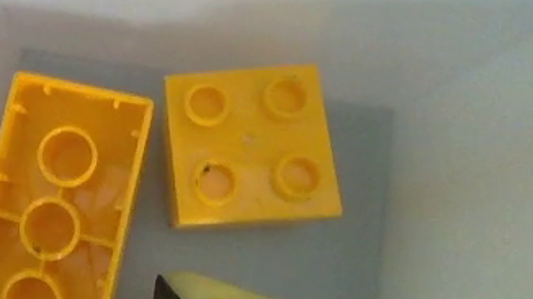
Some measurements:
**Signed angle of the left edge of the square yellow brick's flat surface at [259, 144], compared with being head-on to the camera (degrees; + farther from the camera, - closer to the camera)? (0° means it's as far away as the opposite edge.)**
-6

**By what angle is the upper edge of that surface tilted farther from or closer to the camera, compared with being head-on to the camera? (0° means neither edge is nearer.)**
farther by 12°

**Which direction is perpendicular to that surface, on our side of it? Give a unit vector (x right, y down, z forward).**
(0.11, -0.20, -0.97)

